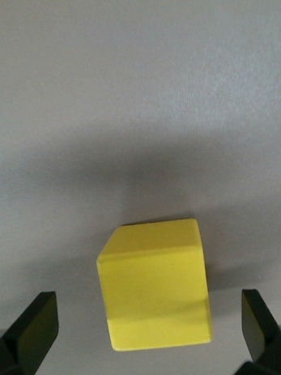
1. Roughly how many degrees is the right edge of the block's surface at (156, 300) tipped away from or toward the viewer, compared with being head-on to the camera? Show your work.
Normal (right, down, forward): x=-0.12, y=0.14, z=-0.98
Result: Toward by 5 degrees
